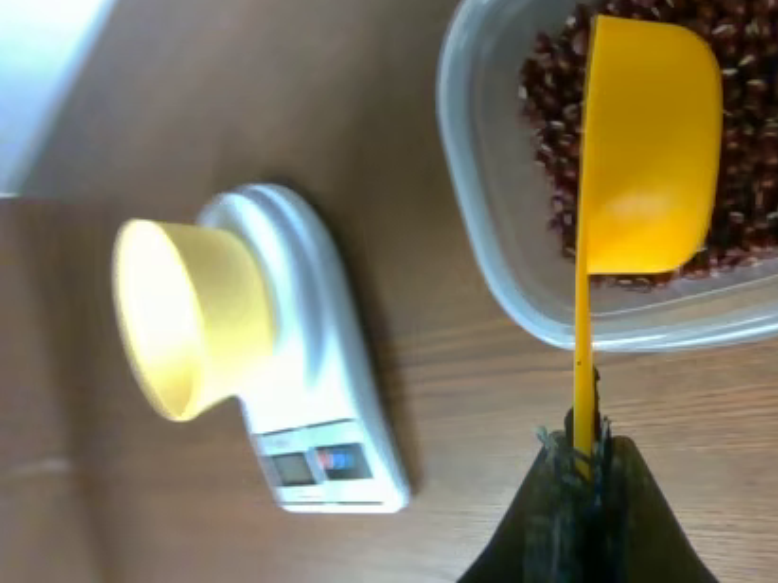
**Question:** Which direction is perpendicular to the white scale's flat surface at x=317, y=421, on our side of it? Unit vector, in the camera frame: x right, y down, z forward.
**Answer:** x=-0.79, y=0.26, z=-0.55

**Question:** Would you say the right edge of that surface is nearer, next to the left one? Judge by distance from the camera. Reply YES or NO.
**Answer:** YES

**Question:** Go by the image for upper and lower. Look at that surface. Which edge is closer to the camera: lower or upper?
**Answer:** the upper edge

